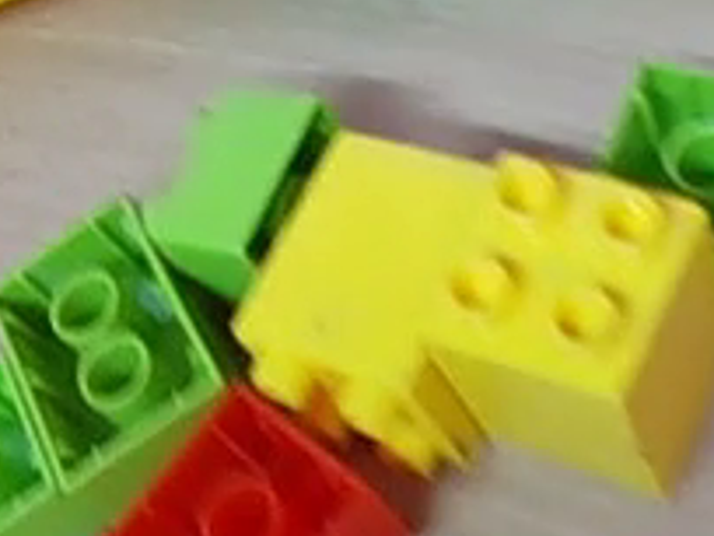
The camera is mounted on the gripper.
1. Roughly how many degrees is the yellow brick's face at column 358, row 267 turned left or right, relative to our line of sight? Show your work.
Normal (right, down, forward): (-0.38, -0.45, -0.81)
Result: left by 25 degrees
